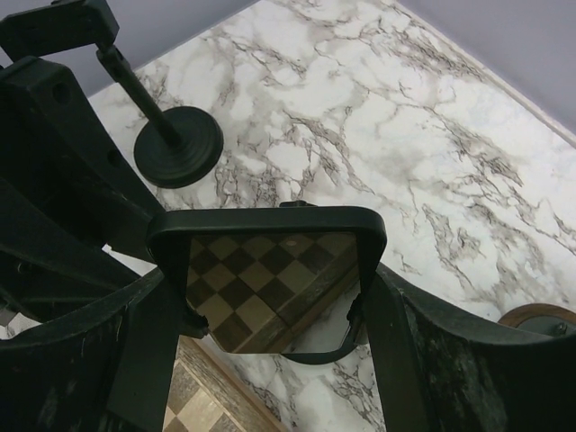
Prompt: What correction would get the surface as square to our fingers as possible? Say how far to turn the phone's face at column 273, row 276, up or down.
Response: Turn it up by 6 deg.

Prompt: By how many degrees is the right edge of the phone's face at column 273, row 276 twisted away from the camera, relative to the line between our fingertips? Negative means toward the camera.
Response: 1

